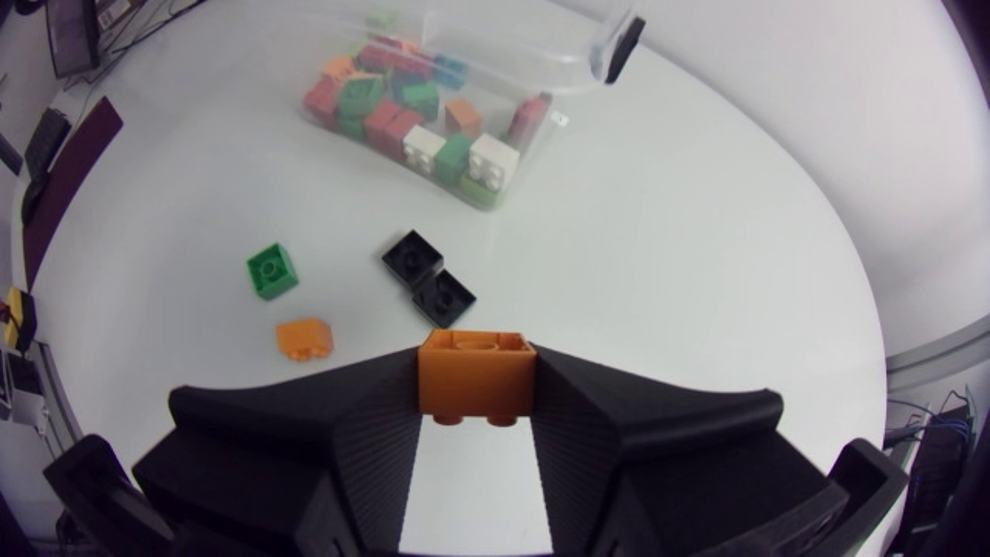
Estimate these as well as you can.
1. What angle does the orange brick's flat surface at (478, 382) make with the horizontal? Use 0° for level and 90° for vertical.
27°
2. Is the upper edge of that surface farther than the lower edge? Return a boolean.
False
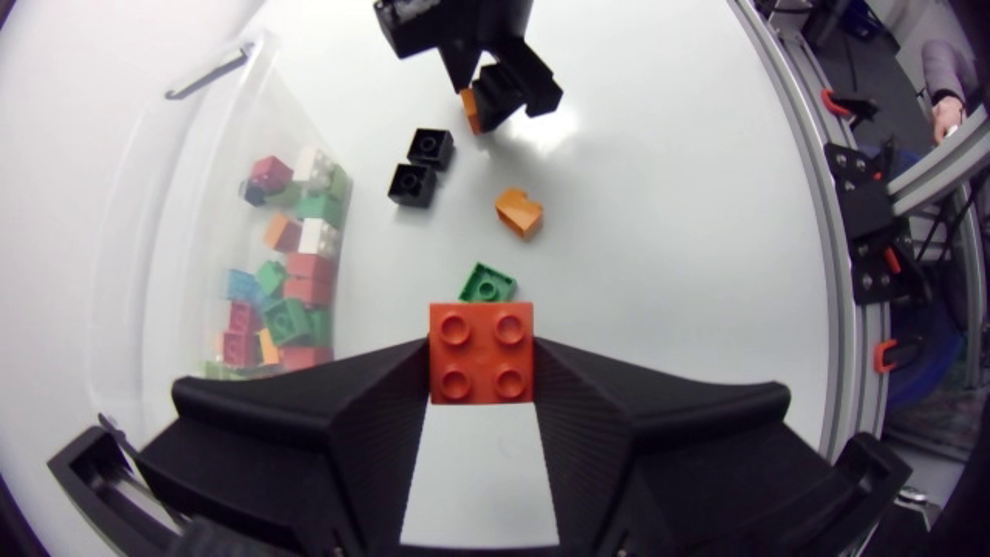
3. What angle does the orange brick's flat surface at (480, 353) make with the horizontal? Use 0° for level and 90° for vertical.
11°
